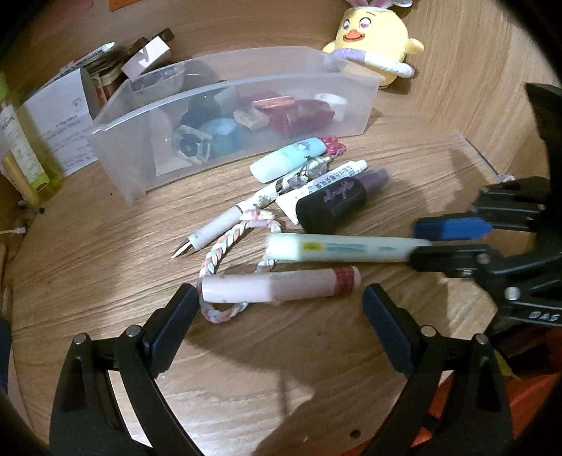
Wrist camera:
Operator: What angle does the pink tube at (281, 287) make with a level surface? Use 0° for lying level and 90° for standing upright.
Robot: 3 degrees
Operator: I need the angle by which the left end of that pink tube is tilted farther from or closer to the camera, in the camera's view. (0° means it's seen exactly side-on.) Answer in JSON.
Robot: {"direction": "closer", "degrees": 6}
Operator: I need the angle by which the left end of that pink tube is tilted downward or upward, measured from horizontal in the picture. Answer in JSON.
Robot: {"direction": "down", "degrees": 5}
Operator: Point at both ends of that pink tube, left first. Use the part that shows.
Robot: (201, 291) and (360, 277)
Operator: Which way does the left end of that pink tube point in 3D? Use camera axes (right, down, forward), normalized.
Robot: (-0.99, 0.06, -0.11)
